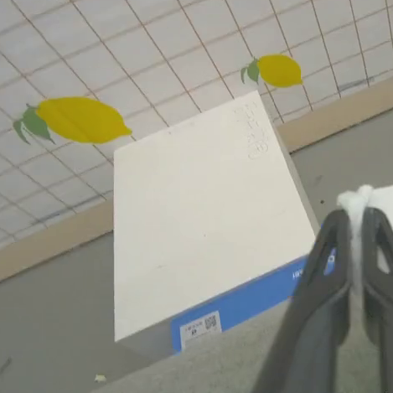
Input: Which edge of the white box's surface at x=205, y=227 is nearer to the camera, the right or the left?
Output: the right edge
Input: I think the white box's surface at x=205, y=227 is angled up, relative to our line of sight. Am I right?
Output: yes
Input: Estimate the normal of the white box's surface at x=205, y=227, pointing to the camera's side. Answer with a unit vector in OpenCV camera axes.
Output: [-0.47, -0.56, -0.68]
